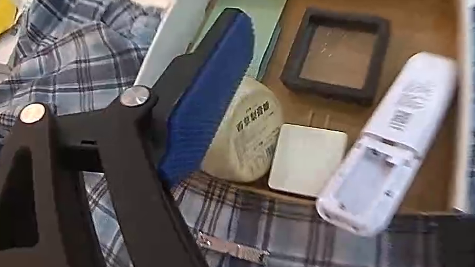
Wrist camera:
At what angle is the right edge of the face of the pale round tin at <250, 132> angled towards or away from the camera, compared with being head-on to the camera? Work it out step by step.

Normal (right, down, forward): x=0.78, y=0.22, z=-0.59
Result: away by 55°

